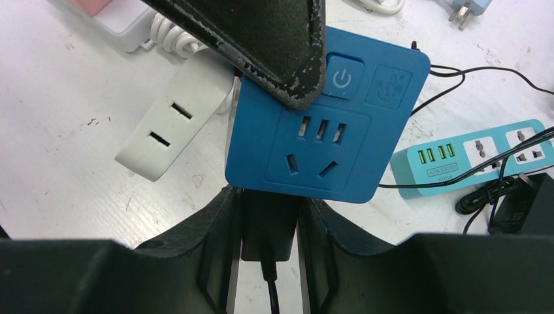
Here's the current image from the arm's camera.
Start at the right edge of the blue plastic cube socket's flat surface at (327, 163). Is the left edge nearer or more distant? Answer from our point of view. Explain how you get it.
Normal (right, down, forward): x=0.11, y=0.39, z=-0.92
Result: Nearer.

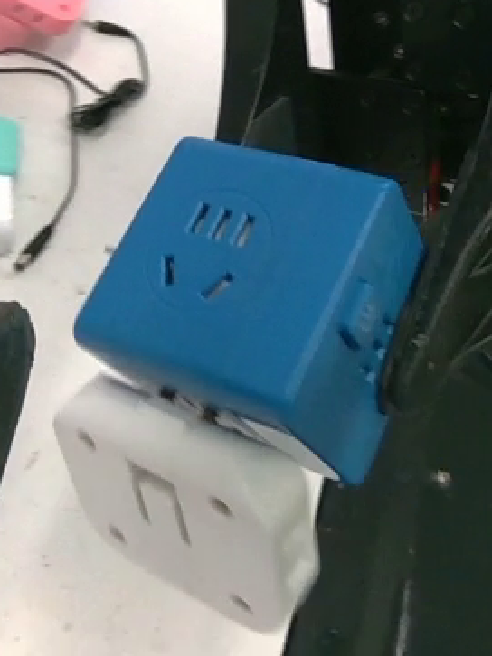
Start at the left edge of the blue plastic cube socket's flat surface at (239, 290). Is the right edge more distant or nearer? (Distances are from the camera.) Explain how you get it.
Normal (right, down, forward): x=-0.38, y=-0.39, z=-0.84
Result: Nearer.

